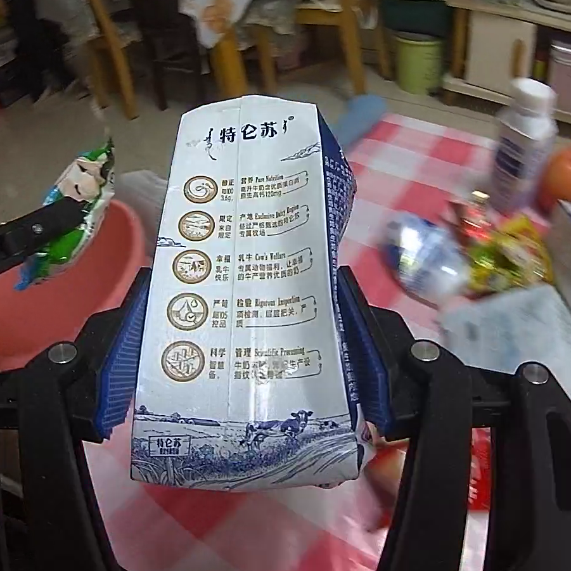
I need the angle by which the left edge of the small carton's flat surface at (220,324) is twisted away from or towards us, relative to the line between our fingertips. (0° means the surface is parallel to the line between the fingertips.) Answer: away from us by 7 degrees
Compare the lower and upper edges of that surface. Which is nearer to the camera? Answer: the lower edge
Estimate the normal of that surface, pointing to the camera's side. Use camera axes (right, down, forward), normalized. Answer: [-0.04, -0.40, -0.92]
